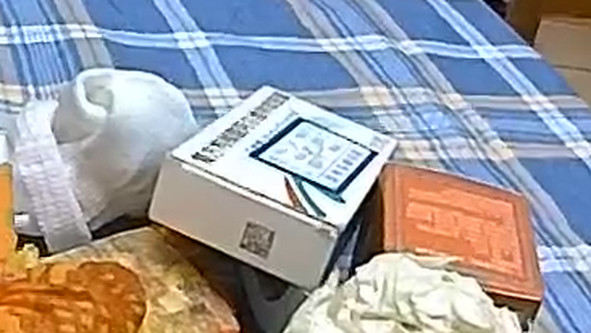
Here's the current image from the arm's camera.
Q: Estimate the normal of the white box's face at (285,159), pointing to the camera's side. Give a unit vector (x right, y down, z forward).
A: x=0.31, y=-0.88, z=-0.35
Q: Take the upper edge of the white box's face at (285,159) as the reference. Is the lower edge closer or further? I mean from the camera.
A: closer
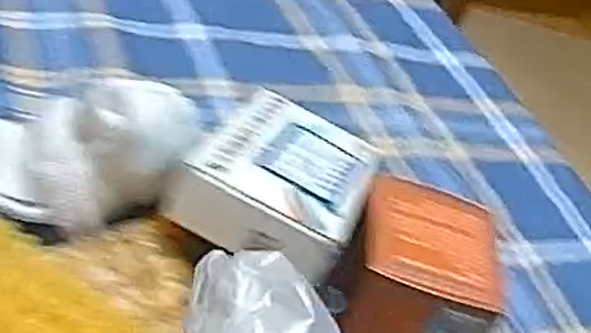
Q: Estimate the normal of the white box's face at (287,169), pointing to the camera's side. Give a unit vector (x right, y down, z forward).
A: x=0.40, y=-0.83, z=-0.39
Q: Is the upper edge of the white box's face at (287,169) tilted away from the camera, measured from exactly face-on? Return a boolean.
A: true
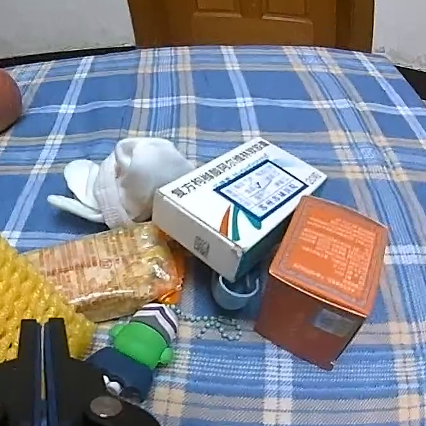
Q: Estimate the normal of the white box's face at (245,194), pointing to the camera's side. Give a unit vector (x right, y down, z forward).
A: x=0.18, y=-0.77, z=-0.61
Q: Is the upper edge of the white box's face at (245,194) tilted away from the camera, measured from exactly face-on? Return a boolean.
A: true
